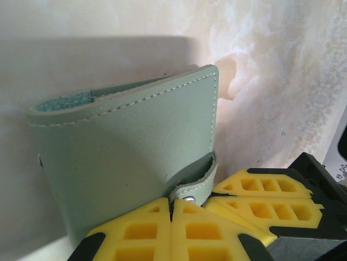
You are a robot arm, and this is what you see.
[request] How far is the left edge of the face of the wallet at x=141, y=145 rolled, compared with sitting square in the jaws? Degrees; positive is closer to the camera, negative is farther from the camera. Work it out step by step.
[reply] Normal (right, down, forward): x=0.69, y=0.28, z=-0.67
Line between the fingertips: x=1.00, y=0.01, z=0.01
Result: 43
